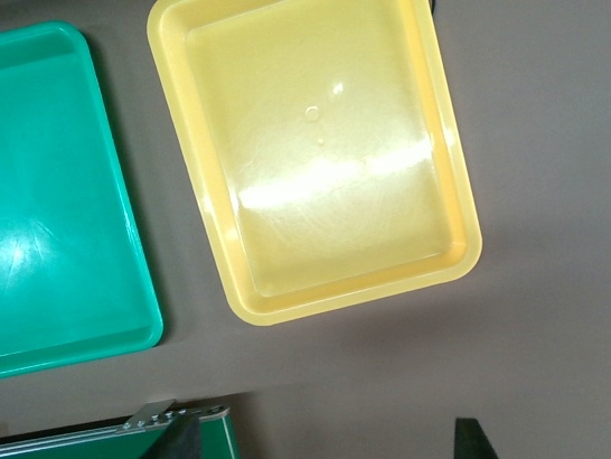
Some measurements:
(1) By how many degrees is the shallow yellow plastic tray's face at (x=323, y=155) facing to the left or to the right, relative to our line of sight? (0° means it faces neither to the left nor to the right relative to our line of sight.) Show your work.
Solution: Normal (right, down, forward): x=-0.16, y=0.05, z=-0.99
Result: 7 deg to the left
